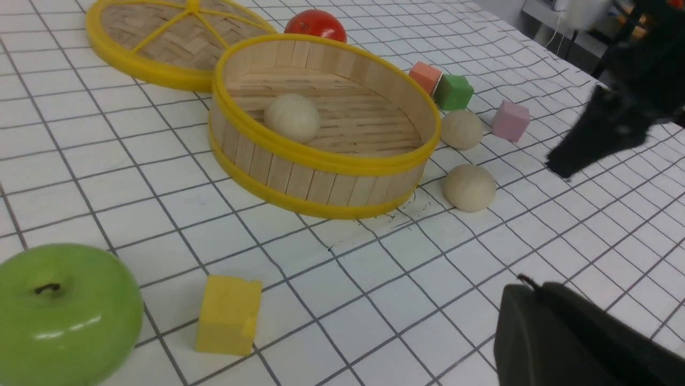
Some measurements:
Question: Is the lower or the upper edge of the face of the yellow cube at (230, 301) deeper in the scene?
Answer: Upper

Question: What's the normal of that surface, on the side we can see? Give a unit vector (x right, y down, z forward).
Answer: [0.25, -0.72, -0.65]

